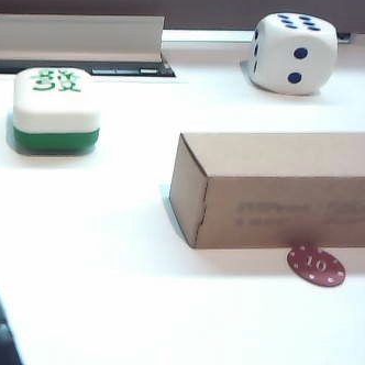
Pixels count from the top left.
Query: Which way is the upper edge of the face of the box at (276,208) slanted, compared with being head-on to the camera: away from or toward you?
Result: toward me
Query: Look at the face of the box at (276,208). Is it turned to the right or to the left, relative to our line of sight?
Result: to the right
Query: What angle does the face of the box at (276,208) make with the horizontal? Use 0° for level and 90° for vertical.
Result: 87°
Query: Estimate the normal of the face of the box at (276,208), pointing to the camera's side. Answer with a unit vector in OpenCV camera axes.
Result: x=0.29, y=0.56, z=-0.78
